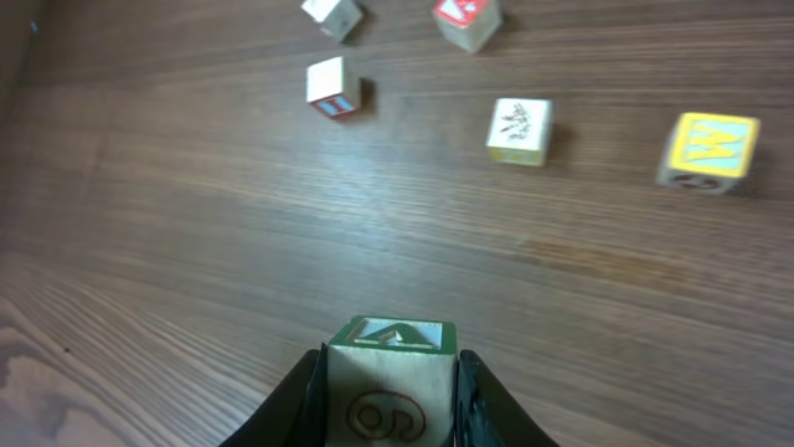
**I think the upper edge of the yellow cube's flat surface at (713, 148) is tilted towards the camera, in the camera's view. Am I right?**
no

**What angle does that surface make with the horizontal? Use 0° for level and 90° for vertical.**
1 deg

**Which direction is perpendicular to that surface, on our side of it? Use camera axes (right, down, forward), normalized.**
(-0.37, -0.19, -0.91)

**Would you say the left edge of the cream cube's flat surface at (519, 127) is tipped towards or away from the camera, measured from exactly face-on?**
away

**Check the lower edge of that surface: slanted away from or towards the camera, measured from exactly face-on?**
towards

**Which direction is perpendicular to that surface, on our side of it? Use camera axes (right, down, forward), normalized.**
(-0.41, -0.18, -0.90)

